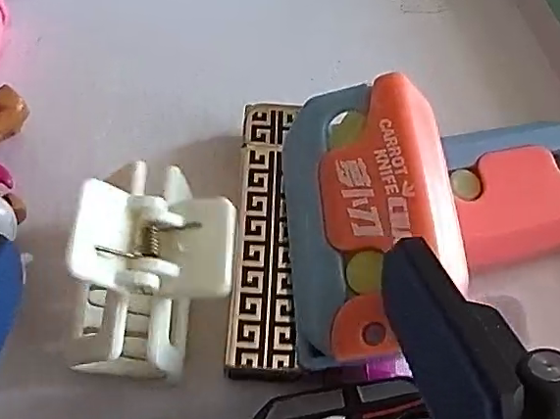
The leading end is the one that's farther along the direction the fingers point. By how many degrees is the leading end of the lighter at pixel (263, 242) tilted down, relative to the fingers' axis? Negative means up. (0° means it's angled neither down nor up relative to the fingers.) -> -38
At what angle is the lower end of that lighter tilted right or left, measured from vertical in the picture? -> 0 deg
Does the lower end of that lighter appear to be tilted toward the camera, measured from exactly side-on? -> yes
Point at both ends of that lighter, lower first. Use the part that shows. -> (261, 380) and (262, 103)
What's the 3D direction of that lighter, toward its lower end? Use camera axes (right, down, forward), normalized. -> (0.02, 0.91, -0.42)
